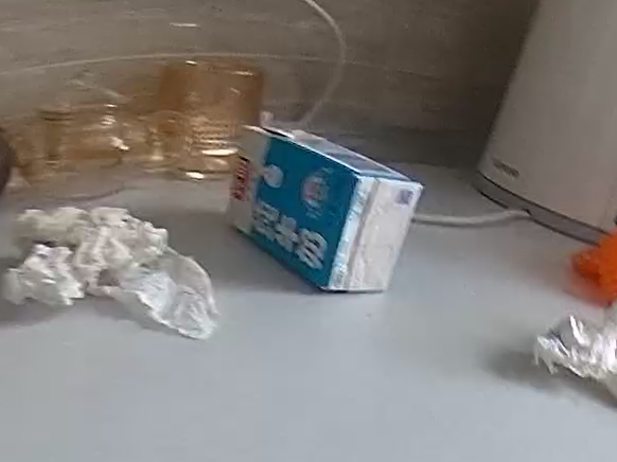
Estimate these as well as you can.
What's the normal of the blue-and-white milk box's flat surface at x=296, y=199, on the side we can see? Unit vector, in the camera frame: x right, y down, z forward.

[-0.80, -0.02, -0.60]

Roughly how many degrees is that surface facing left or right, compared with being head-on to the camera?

54 degrees left

